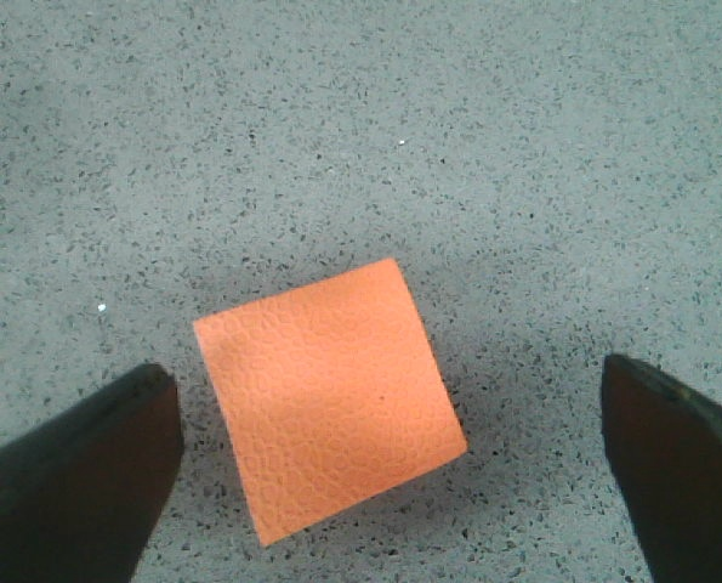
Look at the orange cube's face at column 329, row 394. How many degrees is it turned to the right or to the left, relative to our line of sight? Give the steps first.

Normal (right, down, forward): (0.09, -0.31, -0.95)
Result: 2° to the right

